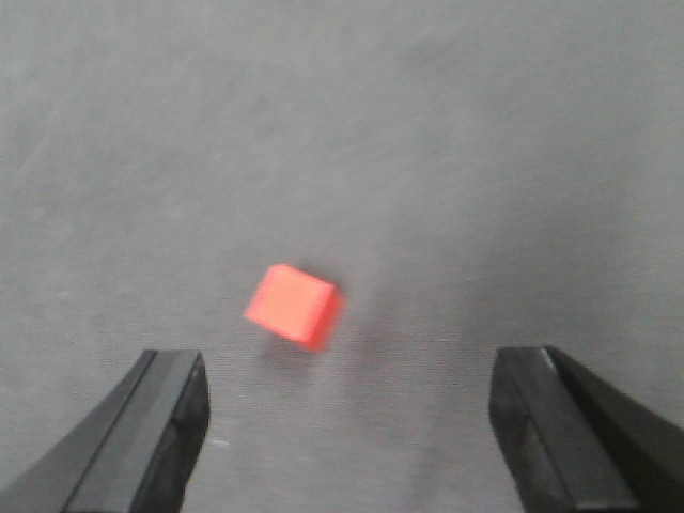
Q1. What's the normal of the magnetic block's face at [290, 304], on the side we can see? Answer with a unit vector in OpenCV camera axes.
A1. [-0.23, -0.40, -0.89]

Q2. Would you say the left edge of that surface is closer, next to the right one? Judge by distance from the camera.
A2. nope

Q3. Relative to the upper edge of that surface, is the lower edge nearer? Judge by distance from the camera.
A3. yep

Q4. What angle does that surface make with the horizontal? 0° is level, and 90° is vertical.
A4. 3 degrees

